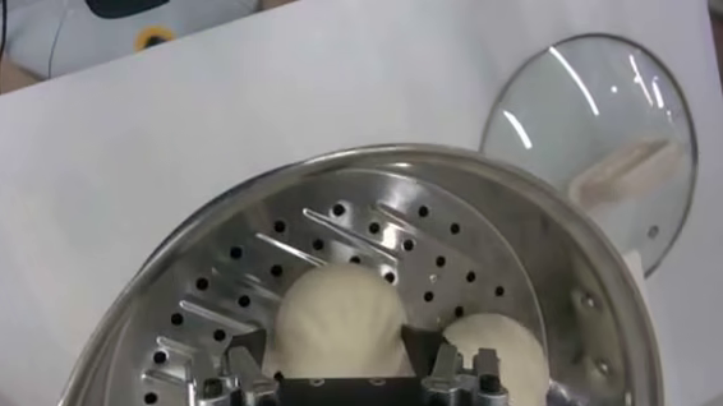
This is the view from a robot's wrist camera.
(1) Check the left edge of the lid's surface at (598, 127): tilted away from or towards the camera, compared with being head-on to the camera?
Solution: towards
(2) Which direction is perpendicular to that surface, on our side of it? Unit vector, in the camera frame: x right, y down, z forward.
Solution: (0.32, -0.03, -0.95)
